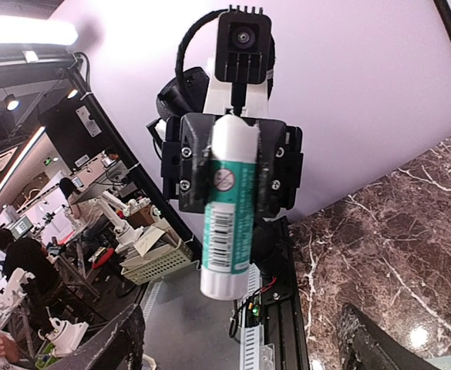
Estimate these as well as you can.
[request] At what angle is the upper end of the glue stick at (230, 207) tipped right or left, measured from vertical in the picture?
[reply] 4° right
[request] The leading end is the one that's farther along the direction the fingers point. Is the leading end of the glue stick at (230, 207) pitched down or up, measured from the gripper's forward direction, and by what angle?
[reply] 69° up
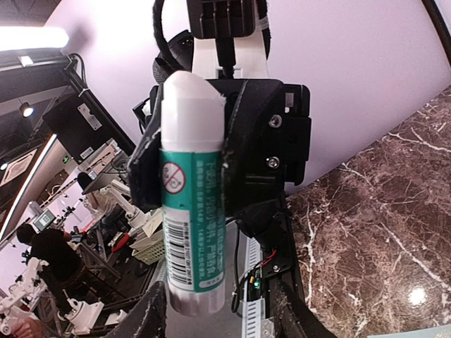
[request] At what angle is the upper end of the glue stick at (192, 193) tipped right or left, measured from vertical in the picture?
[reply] 2° left
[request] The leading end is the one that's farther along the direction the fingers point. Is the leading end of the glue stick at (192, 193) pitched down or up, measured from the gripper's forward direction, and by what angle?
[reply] 75° up
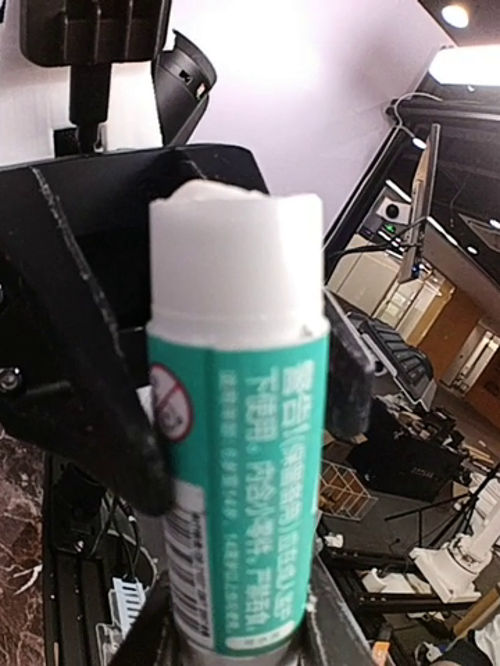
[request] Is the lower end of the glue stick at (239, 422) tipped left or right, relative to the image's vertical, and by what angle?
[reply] 1° right
